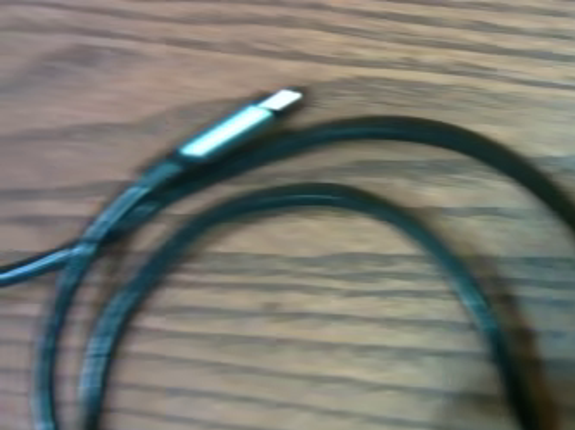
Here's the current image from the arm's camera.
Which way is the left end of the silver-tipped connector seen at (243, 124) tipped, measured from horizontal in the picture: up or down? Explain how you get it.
Ends: left (181, 159); right (301, 91)
Result: down
